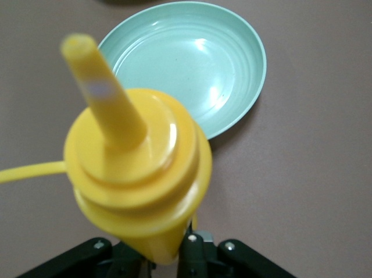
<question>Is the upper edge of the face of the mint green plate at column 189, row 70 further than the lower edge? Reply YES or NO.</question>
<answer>YES</answer>
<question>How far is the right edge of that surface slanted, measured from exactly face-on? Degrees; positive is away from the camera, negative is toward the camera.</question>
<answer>-9</answer>
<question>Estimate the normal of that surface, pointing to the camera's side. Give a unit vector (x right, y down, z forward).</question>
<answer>[-0.13, -0.38, -0.91]</answer>
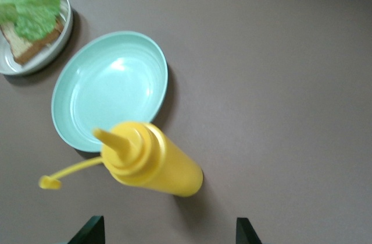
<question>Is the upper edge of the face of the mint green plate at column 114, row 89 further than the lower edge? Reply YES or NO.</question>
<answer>YES</answer>
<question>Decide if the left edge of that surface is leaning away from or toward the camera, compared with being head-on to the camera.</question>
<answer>Away.</answer>
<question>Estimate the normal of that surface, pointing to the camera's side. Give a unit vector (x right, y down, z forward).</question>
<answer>[-0.27, -0.35, -0.89]</answer>
